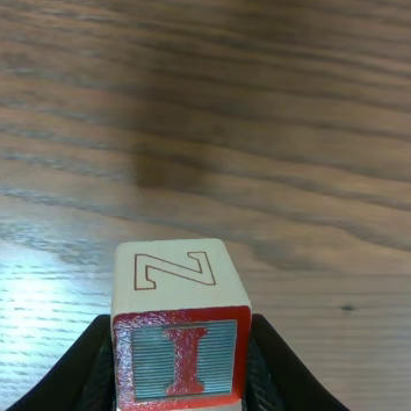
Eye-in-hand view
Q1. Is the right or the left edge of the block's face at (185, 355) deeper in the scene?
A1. The right edge.

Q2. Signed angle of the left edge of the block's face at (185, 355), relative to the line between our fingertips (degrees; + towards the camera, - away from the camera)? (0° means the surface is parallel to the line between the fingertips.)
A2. 7

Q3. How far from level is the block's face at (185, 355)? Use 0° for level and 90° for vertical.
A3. 9°.

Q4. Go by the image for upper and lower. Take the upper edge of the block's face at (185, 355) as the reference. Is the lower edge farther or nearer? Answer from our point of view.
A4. Farther.

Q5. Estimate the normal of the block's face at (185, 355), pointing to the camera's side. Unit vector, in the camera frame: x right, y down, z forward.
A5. (0.19, 0.33, -0.93)

